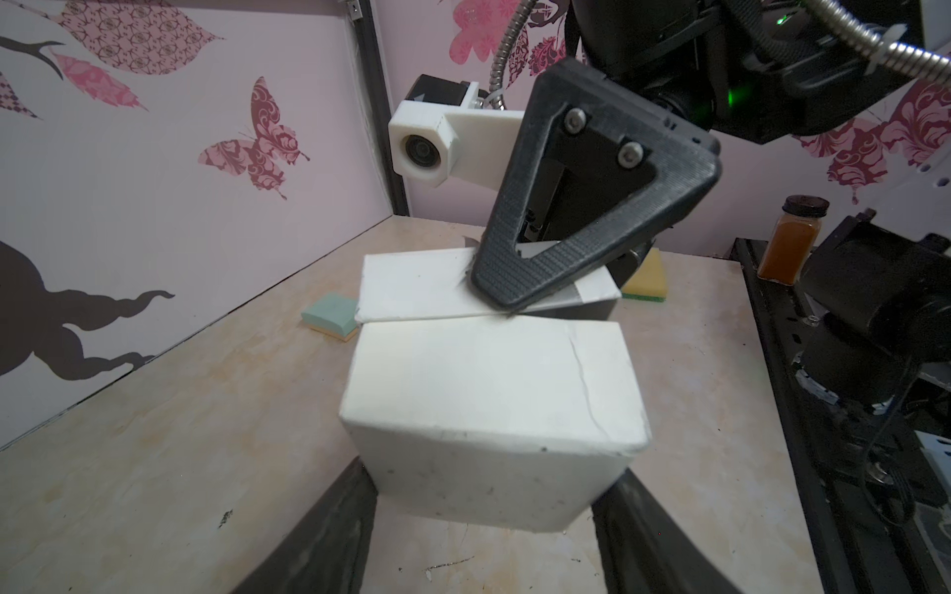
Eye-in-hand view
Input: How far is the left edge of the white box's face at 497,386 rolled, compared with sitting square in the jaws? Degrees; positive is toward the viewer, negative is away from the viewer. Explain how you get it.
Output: Normal (right, down, forward): [0.01, -0.67, -0.74]
Line between the fingertips: [1.00, 0.00, -0.01]
Result: 1
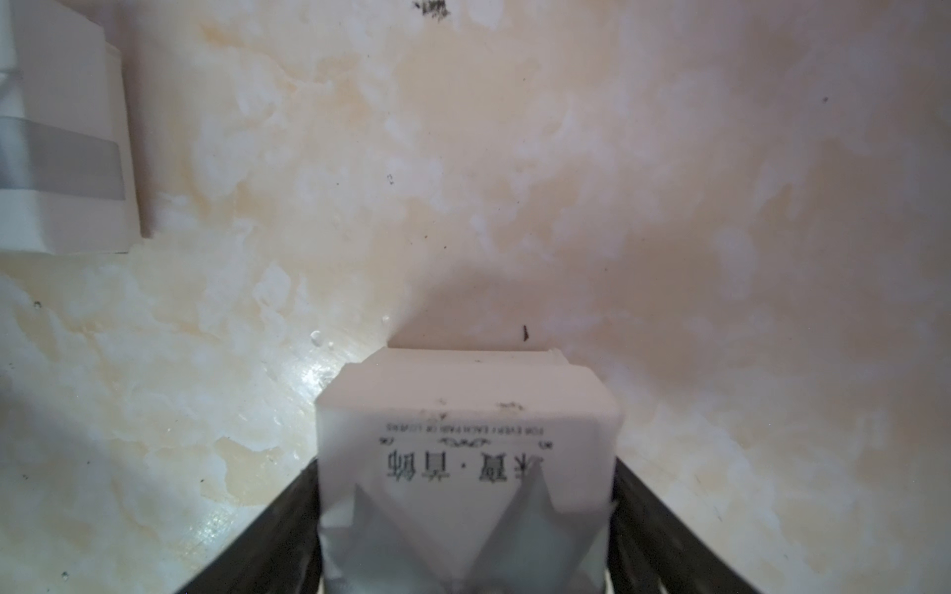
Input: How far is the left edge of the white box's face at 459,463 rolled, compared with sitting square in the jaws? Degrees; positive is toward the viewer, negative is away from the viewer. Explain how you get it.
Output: Normal (right, down, forward): [0.00, 0.16, -0.99]
Line between the fingertips: [1.00, 0.01, 0.03]
Result: -2
